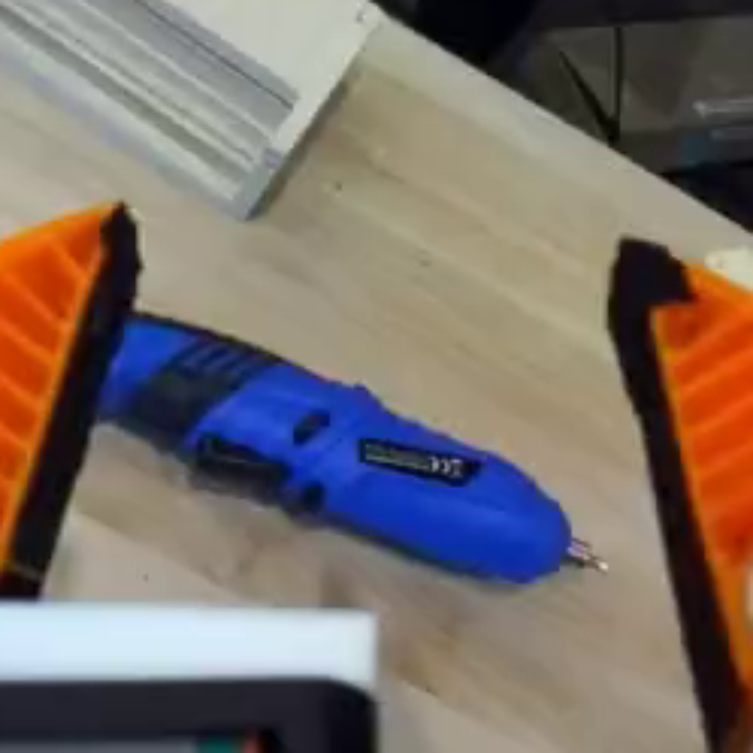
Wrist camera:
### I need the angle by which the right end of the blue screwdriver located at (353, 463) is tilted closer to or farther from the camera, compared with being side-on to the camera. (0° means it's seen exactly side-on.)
13° farther

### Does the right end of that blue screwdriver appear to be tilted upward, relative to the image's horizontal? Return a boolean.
false

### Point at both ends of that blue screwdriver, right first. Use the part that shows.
(606, 568) and (111, 361)

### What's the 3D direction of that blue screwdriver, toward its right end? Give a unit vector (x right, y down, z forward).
x=0.90, y=0.38, z=0.20

